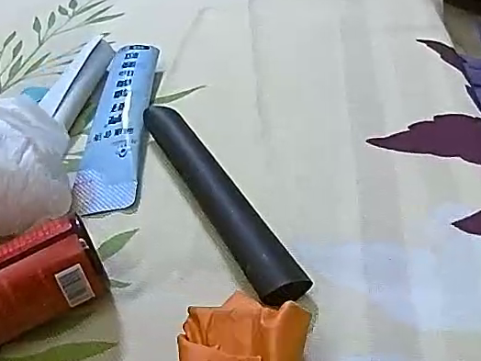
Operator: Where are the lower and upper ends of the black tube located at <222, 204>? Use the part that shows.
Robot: <294, 303> and <151, 106>
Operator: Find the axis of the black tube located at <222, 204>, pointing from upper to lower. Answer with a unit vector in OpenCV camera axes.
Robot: x=0.45, y=0.56, z=-0.69
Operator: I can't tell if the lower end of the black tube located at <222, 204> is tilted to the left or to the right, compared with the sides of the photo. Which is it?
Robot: To the right.
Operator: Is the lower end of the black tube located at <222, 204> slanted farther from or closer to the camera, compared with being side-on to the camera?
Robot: Closer to the camera.
